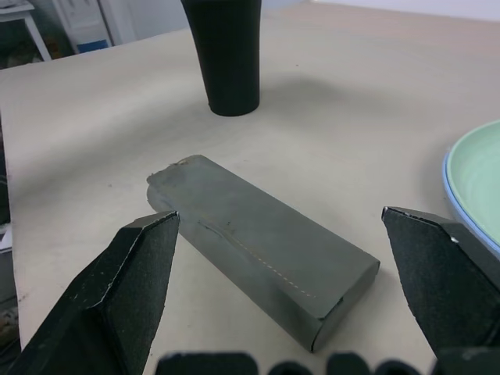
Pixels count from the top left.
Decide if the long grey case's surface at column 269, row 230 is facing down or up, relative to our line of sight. Up.
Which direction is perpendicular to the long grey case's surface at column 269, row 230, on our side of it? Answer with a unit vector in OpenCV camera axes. x=-0.04, y=-0.78, z=-0.62
